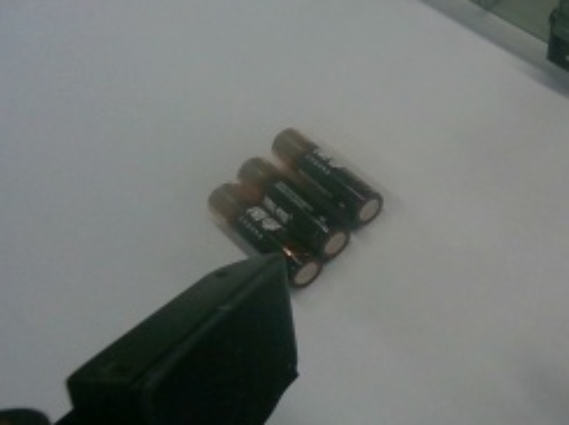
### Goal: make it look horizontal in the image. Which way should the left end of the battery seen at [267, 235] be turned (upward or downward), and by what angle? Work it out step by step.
Ends: left [214, 191]; right [317, 275]
Result: Turn it downward by 39 degrees

